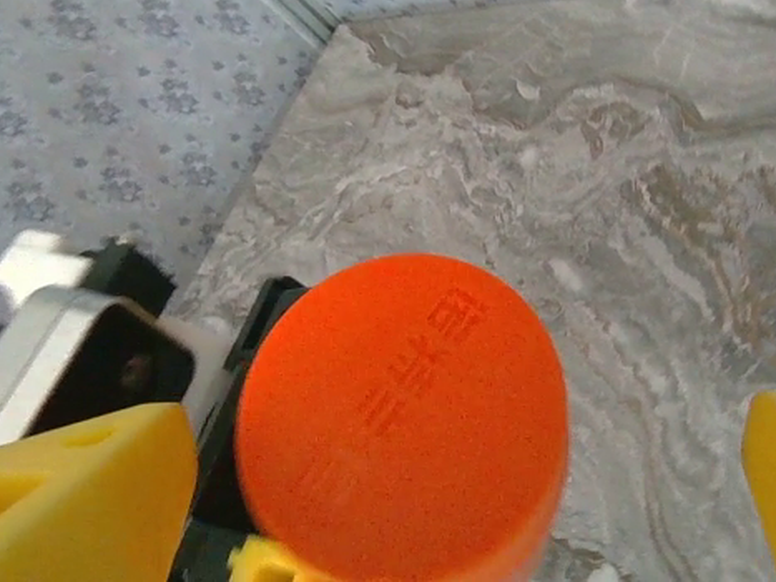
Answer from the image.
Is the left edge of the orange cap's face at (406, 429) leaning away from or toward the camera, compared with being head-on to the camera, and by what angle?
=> Away by 9 deg
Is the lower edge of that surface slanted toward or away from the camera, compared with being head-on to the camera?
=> Toward
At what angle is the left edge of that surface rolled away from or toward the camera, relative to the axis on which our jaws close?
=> Away by 3 deg
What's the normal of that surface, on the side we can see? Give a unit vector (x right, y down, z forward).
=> [-0.17, -0.43, -0.89]
